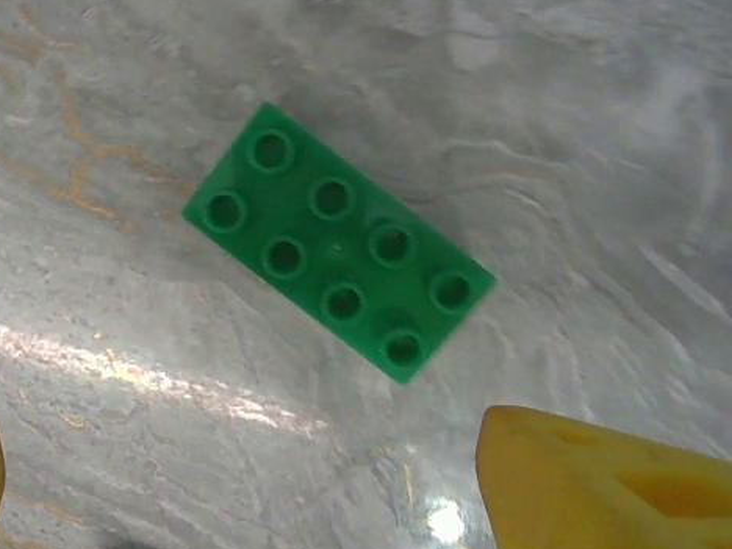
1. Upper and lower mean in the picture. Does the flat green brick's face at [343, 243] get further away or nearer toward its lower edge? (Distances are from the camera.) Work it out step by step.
Normal (right, down, forward): [0.12, 0.22, -0.97]
Result: further away
